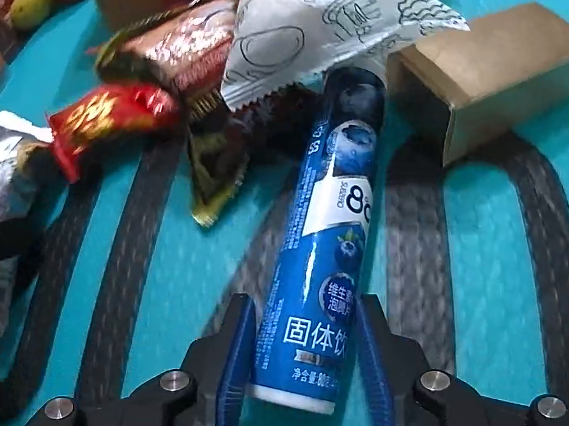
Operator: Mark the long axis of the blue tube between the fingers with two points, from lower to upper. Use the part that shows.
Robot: (290, 408) and (359, 67)
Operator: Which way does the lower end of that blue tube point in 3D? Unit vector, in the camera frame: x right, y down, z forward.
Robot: (-0.23, 0.89, -0.40)
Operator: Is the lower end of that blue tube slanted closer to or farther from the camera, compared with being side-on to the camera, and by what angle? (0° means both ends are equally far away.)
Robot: closer to the camera by 26 deg
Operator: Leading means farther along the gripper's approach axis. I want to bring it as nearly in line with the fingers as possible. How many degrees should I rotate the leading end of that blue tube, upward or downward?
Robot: turn it downward by 49 deg
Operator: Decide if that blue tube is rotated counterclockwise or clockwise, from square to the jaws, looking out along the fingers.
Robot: clockwise
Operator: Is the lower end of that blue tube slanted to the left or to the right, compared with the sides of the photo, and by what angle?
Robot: to the left by 11 deg
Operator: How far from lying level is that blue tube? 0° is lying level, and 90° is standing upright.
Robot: 4 deg
